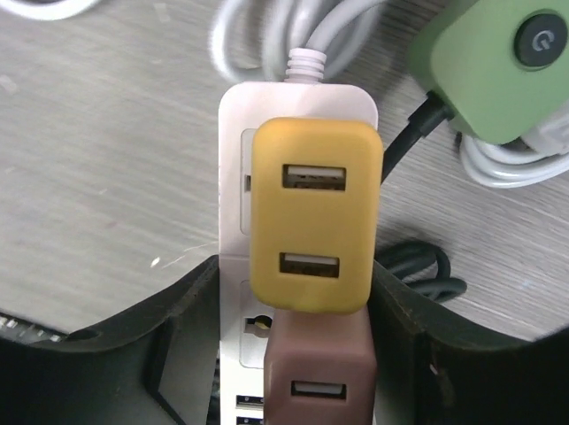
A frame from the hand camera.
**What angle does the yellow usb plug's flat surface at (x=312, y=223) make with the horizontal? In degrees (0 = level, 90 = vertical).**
19°

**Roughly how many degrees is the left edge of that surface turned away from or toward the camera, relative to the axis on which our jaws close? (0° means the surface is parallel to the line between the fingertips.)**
Away from the camera by 7°

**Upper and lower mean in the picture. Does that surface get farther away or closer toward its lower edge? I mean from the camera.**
Farther away

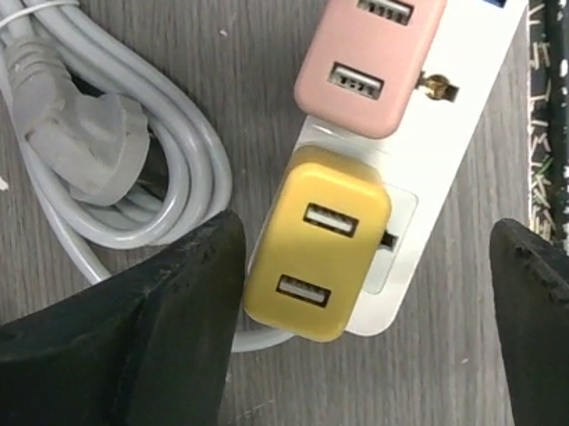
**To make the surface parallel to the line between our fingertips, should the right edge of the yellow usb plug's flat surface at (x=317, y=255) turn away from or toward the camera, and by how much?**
Turn it toward the camera by 2°

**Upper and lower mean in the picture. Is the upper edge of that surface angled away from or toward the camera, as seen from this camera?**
Toward the camera

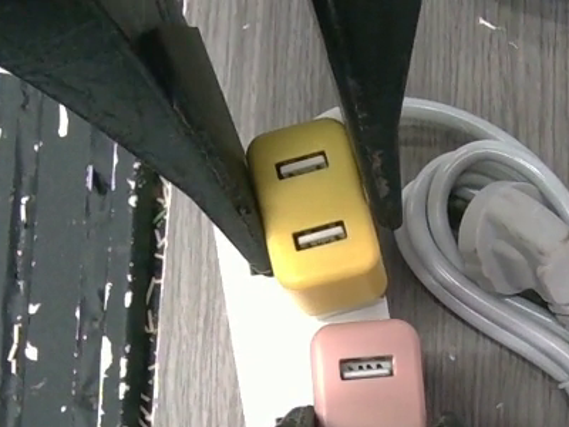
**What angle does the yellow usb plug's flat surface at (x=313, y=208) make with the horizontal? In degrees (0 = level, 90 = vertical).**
3°

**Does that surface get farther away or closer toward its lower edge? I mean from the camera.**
Closer

